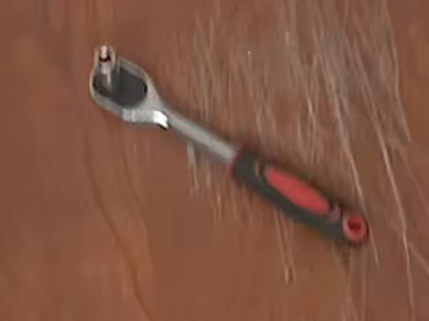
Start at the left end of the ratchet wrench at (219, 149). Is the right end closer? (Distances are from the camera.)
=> yes
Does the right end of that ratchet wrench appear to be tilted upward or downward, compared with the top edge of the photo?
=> down
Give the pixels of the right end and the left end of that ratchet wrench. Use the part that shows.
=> (367, 239) and (87, 69)
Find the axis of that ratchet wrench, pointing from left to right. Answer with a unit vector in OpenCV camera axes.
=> x=0.82, y=0.47, z=-0.33
